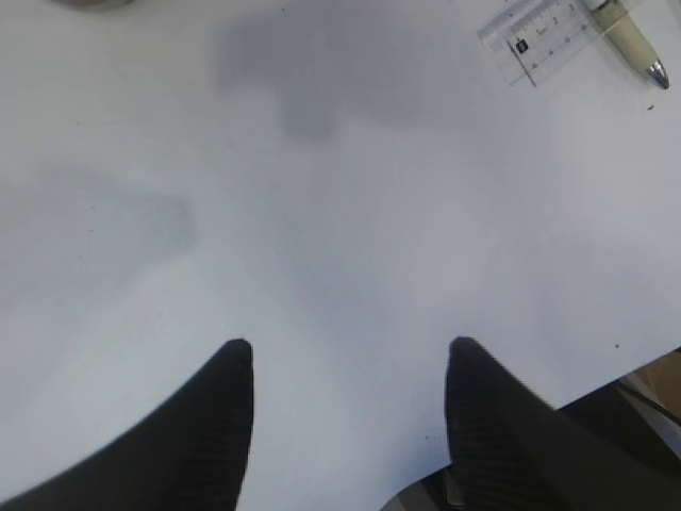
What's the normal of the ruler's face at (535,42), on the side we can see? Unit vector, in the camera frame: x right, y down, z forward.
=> x=0.18, y=0.17, z=-0.97
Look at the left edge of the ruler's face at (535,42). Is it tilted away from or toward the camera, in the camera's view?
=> toward the camera
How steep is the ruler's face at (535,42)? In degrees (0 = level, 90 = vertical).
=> 1°
